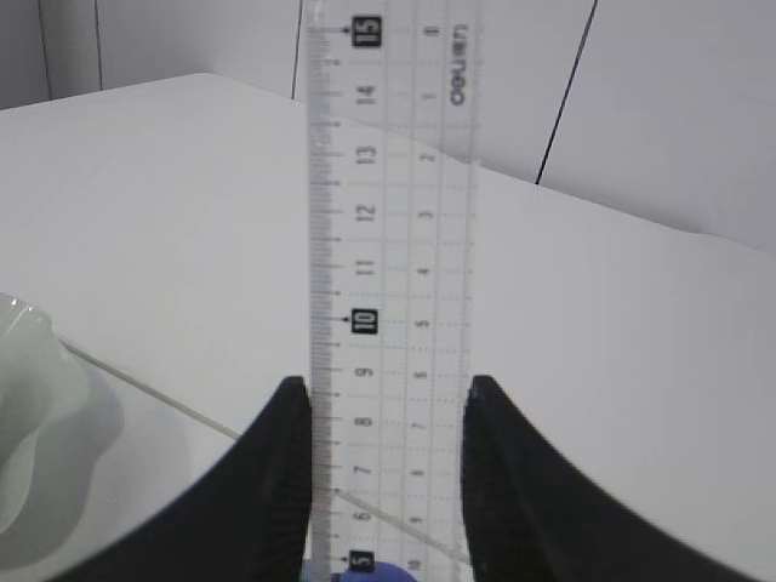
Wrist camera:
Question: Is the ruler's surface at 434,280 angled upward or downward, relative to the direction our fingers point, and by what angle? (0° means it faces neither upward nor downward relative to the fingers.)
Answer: upward by 14°

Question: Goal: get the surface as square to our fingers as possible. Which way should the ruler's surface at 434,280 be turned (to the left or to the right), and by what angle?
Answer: turn it to the right by 3°

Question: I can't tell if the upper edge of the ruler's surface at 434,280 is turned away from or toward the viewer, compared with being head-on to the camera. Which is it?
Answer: toward the viewer

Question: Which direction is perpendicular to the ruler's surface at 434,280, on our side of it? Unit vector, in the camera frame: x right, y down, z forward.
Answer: (-0.02, 0.22, -0.98)

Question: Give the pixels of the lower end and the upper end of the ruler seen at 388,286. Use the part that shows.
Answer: 388,581 and 387,0

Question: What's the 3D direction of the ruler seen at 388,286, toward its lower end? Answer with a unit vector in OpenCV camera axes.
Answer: (0.00, 0.98, 0.22)

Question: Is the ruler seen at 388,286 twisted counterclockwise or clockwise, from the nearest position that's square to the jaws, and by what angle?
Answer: 0°

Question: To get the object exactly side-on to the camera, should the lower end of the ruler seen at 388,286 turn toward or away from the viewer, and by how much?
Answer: turn it toward the viewer by 15°

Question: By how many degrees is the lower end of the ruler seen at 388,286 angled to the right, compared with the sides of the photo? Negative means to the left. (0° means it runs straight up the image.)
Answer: 0

